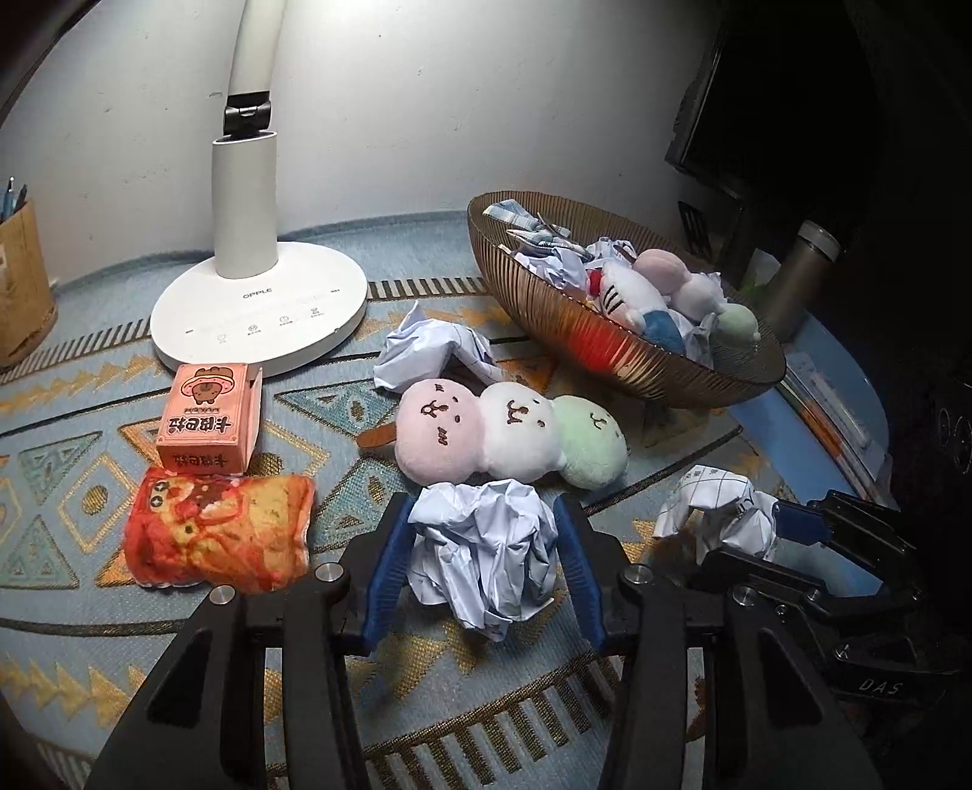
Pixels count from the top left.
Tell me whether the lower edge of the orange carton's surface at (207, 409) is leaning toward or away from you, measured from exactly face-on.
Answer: toward me
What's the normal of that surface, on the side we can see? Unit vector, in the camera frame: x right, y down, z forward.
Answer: x=0.33, y=-0.75, z=-0.58
